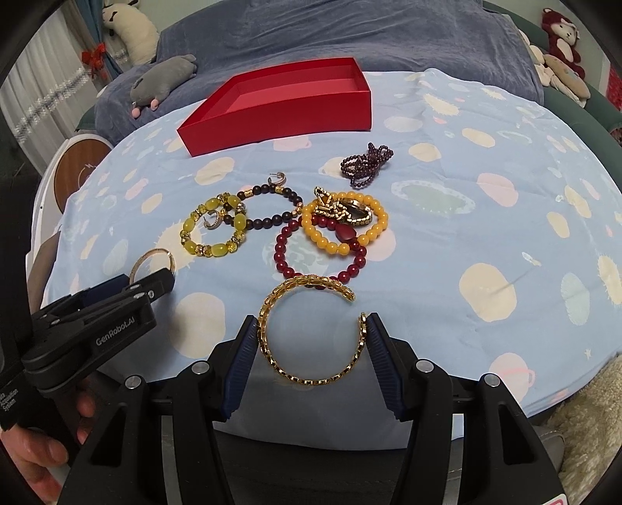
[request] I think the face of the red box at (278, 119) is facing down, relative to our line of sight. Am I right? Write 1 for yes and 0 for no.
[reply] 1
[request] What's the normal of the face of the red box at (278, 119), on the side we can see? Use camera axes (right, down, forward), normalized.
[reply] [-0.05, 0.84, -0.54]
